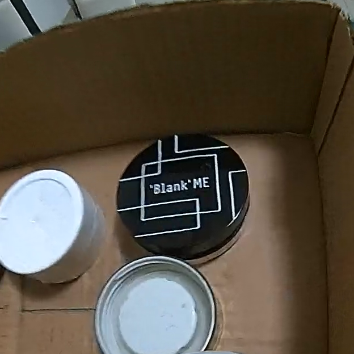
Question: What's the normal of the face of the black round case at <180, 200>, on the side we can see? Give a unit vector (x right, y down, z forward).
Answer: x=-0.23, y=-0.44, z=-0.87

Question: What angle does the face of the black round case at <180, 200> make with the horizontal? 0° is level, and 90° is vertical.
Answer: 3 degrees

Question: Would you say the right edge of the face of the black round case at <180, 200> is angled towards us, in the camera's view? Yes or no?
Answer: yes

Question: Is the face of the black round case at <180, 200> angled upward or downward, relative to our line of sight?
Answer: up

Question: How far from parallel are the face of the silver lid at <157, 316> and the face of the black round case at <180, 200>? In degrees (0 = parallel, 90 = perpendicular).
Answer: 4 degrees

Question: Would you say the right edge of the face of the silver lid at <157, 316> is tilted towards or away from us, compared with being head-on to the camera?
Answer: towards

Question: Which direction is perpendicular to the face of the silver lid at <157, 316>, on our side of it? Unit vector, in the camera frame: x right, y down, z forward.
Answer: x=-0.17, y=-0.45, z=-0.88

